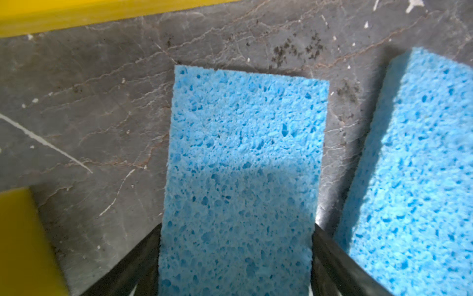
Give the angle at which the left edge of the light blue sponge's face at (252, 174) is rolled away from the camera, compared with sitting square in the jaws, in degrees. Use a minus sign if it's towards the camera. 0
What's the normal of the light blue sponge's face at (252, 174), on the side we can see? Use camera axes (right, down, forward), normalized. (0.01, 0.01, -1.00)
